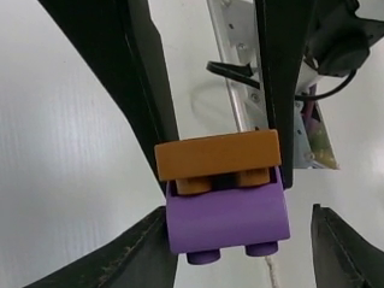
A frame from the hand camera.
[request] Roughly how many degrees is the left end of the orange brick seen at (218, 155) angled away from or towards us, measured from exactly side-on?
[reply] 3 degrees away from us
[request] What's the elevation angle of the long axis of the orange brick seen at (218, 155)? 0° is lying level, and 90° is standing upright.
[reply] 39 degrees
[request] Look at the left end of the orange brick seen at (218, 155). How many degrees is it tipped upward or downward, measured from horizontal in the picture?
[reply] 8 degrees downward
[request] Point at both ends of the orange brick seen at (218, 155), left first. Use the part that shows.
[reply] (156, 164) and (279, 147)
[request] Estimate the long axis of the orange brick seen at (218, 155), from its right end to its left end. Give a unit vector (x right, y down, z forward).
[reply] x=-0.98, y=0.14, z=0.10
